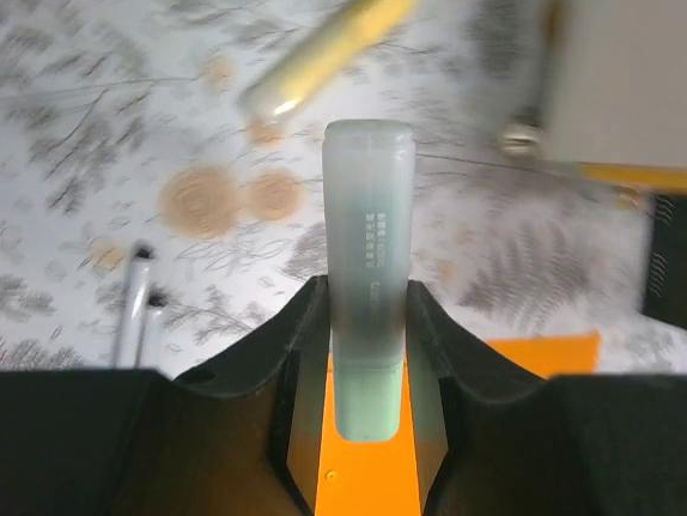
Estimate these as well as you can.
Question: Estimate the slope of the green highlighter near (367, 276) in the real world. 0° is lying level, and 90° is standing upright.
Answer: 10°

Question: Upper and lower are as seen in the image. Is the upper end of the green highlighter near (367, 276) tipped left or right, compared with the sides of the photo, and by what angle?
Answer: 0°

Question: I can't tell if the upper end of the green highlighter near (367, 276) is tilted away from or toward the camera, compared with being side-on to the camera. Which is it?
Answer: Toward the camera

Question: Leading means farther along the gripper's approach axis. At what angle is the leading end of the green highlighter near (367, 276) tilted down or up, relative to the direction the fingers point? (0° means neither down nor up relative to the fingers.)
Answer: 65° up

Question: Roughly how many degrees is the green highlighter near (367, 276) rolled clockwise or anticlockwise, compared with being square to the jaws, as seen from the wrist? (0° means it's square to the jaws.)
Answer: 0°

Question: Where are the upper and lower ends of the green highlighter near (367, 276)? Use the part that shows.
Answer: (366, 120) and (368, 441)

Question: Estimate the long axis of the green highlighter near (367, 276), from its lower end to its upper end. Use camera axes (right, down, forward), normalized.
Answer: (-0.03, -0.88, -0.48)

